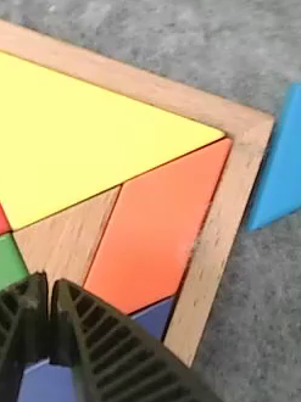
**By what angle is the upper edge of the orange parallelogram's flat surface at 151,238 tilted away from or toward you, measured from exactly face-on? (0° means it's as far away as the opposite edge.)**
Away by 3°.

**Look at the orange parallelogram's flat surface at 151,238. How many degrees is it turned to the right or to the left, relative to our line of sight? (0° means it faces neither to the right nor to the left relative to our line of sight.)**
Right by 5°.

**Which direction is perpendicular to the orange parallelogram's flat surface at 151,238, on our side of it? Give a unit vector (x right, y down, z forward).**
[0.09, -0.11, -0.99]

